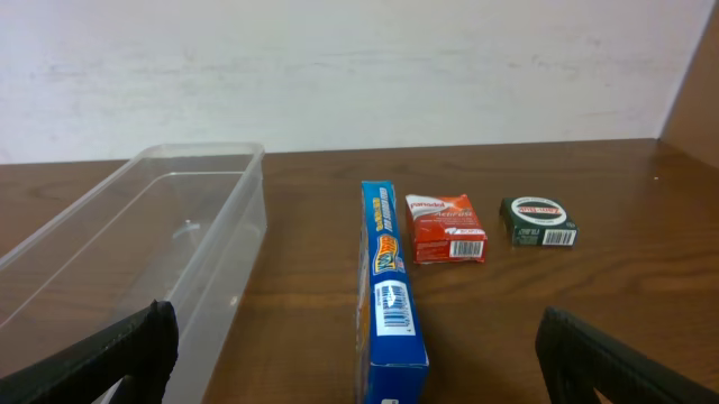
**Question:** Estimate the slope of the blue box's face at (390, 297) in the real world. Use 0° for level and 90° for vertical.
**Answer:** 1 degree

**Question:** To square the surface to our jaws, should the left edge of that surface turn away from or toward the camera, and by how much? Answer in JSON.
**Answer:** {"turn": "toward", "degrees": 3}

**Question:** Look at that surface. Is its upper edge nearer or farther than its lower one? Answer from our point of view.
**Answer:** farther

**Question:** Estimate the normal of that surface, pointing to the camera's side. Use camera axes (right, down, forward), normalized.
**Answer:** [-0.04, -0.85, -0.53]

